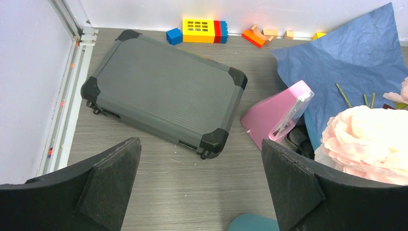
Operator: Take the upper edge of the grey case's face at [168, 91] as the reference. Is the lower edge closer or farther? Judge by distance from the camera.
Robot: closer
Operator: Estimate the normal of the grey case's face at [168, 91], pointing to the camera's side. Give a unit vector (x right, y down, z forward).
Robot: x=0.09, y=-0.37, z=-0.92
